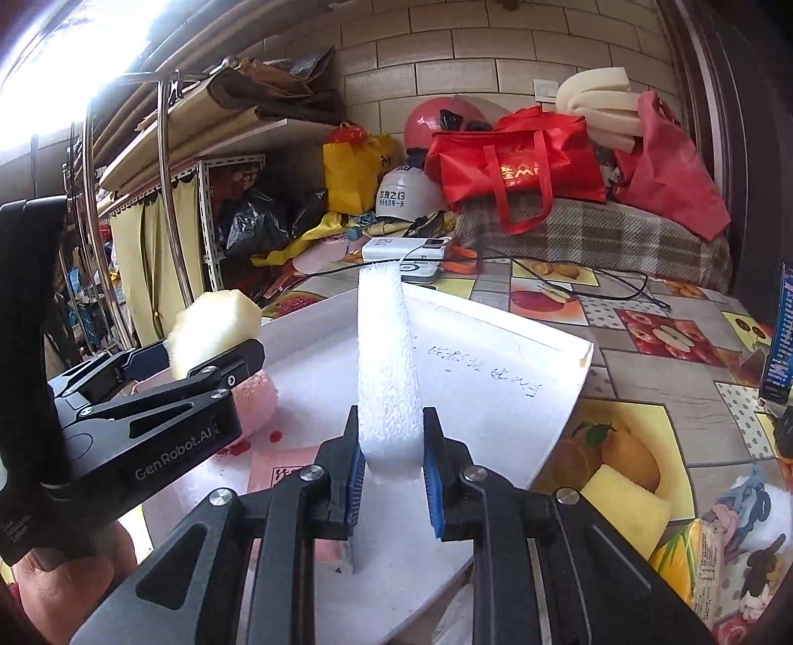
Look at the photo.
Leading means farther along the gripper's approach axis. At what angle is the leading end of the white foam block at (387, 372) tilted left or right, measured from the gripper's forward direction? 4 deg left.
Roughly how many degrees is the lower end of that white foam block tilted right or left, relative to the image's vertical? 3 deg right.
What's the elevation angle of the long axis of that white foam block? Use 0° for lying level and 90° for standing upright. 17 deg.
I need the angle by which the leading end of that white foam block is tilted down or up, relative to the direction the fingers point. 34 deg up.
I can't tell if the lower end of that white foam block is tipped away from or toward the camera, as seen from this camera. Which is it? Toward the camera.
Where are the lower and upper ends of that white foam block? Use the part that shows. (394, 481) and (381, 262)
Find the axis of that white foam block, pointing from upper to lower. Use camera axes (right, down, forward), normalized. [0.07, 0.72, -0.69]
